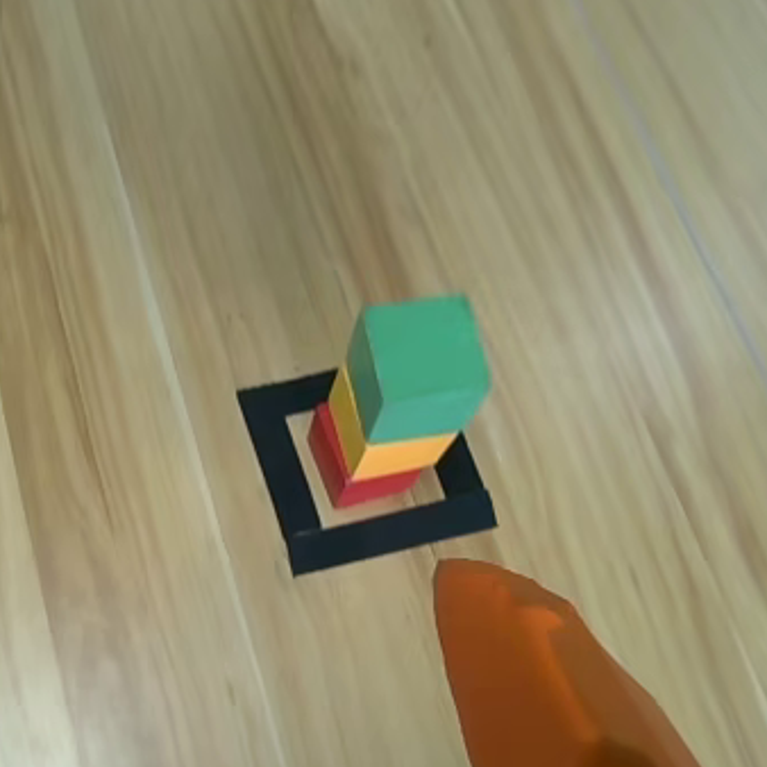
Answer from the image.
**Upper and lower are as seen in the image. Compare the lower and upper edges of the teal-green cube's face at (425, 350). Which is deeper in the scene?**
The upper edge.

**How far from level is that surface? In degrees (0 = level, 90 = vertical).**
4 deg.

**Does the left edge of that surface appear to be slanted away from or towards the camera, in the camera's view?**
Towards the camera.

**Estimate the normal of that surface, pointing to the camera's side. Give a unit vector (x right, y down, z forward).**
(0.18, -0.39, -0.90)

